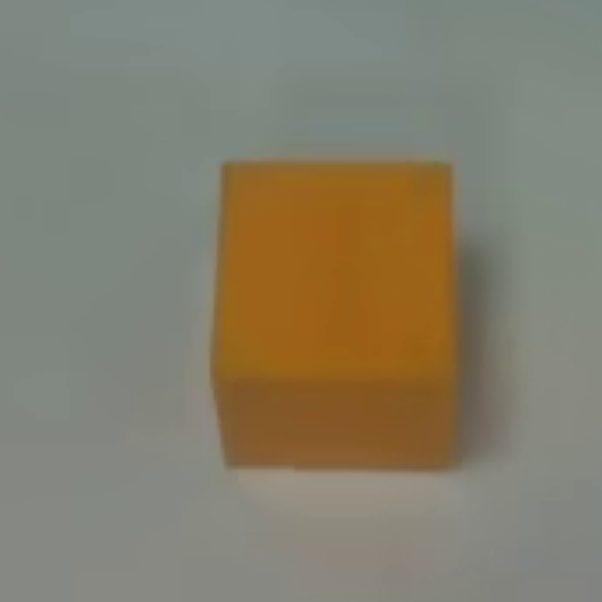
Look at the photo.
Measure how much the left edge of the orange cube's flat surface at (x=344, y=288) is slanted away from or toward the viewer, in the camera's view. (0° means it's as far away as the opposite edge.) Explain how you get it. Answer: Normal (right, down, forward): [-0.01, -0.40, -0.92]
Result: 0°.
